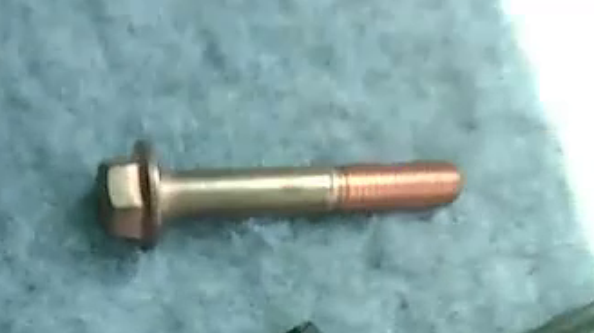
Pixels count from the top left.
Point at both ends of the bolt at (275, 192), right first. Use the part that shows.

(462, 186) and (98, 197)

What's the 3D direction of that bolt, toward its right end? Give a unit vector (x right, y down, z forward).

[0.91, 0.00, 0.41]

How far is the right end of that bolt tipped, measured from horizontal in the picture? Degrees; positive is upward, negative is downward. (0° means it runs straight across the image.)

2

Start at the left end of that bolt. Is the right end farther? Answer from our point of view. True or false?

true

